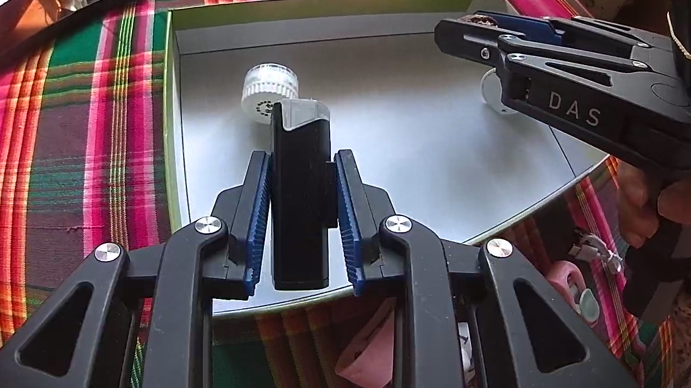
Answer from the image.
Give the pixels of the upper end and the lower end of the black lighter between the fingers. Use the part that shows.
[300, 100] and [302, 290]

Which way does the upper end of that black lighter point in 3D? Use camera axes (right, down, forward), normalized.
[-0.06, -0.97, 0.23]

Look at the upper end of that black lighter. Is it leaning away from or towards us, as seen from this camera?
away

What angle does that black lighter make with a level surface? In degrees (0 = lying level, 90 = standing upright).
6 degrees

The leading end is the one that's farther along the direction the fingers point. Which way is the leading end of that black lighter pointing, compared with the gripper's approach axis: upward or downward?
up

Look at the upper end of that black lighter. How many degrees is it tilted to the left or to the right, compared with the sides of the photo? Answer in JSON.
{"direction": "left", "degrees": 1}

